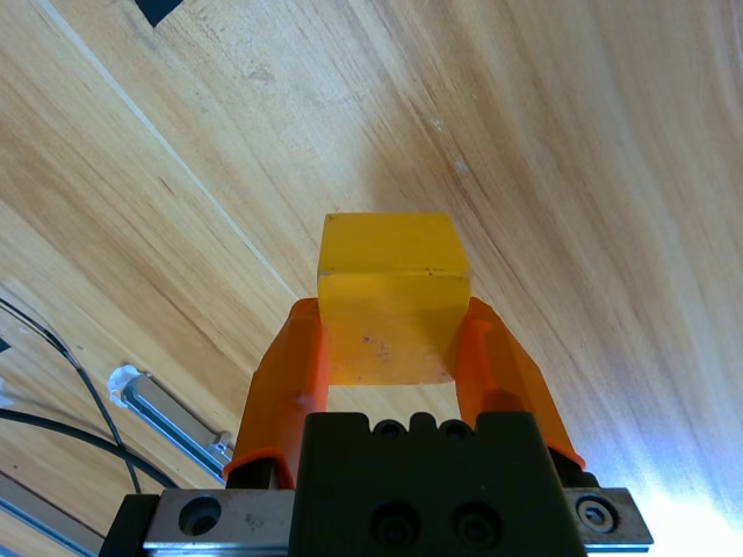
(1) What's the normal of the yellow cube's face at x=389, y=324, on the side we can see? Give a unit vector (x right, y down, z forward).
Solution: [-0.01, 0.56, -0.83]
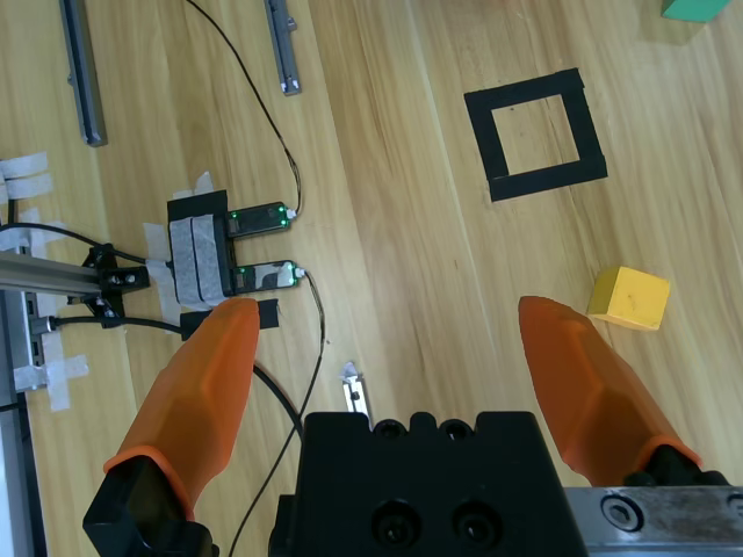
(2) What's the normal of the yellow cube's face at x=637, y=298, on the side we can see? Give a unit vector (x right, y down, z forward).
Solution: [0.00, -0.11, -0.99]
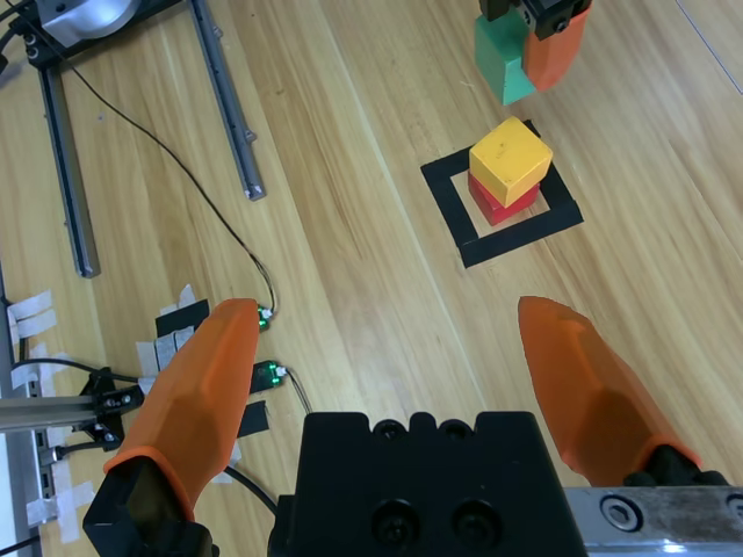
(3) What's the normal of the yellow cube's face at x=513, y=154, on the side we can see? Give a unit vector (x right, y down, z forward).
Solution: [-0.18, -0.22, -0.96]
